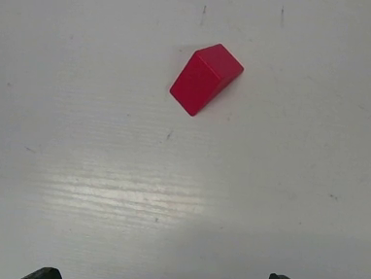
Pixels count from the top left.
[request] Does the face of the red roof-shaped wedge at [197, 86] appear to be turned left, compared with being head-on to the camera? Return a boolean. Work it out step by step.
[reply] Normal (right, down, forward): (-0.54, 0.38, -0.75)
Result: true
